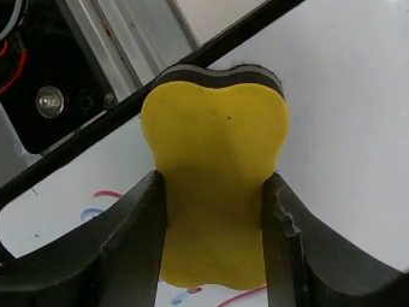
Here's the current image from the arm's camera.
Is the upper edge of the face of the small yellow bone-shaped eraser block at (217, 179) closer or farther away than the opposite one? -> Closer
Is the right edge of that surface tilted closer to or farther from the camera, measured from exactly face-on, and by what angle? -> Closer by 3°
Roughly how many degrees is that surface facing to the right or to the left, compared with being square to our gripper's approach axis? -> 0°
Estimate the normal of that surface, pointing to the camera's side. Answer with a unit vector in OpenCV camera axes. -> [-0.06, 0.49, -0.87]
